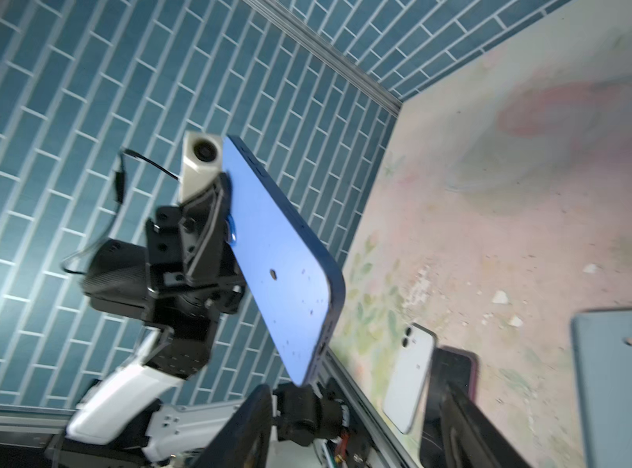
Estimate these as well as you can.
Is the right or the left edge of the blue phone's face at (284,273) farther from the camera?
left
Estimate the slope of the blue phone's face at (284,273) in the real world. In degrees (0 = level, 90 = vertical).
29 degrees
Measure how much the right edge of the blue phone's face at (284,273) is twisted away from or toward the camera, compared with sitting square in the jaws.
51 degrees toward
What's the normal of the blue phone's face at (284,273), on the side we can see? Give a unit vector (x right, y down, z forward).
[-0.84, 0.07, -0.53]
